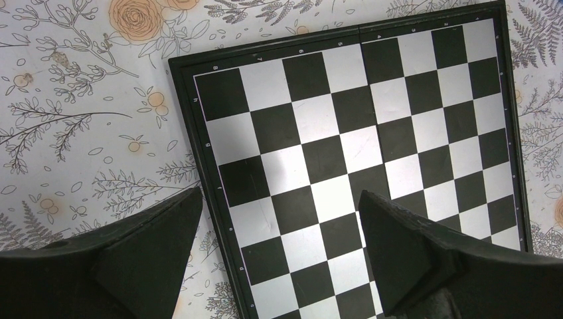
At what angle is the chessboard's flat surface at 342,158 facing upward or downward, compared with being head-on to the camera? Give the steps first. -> Normal (right, down, forward): x=0.22, y=0.08, z=-0.97
Result: 5 degrees downward.
